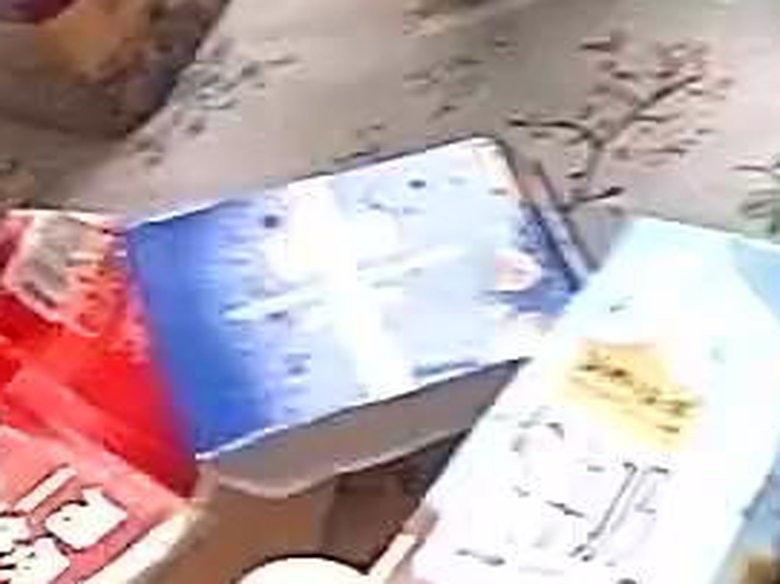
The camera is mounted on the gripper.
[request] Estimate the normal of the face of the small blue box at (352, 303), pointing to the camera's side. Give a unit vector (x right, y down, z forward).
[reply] x=0.02, y=-0.60, z=-0.80
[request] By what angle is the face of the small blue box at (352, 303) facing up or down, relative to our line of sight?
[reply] 37 degrees up
